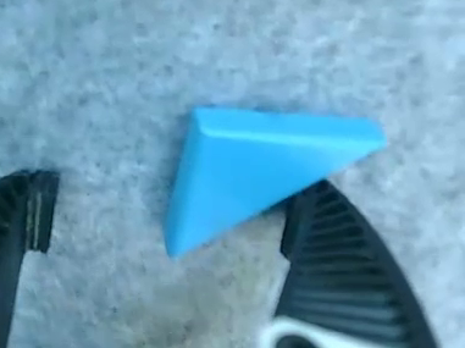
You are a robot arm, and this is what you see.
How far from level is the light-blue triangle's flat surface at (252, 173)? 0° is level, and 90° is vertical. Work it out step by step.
Normal (right, down, forward): (0.18, 0.66, -0.73)
Up: (0.17, 0.64, -0.74)
Result: 2 degrees

